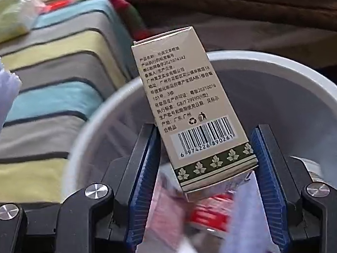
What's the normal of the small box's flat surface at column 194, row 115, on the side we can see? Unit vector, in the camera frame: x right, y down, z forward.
x=-0.12, y=-0.34, z=-0.93
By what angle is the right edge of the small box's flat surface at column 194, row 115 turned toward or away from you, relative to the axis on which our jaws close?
1 degree toward me
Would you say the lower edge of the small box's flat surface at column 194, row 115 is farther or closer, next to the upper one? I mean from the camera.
Closer
